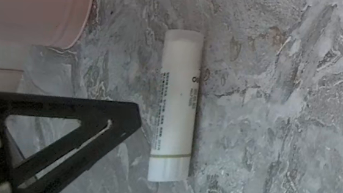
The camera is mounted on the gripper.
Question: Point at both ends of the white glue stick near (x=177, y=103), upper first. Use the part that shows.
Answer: (x=186, y=30) and (x=168, y=181)

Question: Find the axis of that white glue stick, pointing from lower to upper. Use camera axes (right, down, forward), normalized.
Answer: [0.08, -1.00, 0.04]

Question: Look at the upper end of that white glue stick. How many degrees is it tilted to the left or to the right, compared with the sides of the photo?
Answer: right by 7 degrees

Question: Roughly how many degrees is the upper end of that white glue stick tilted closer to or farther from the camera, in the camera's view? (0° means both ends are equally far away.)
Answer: farther by 2 degrees

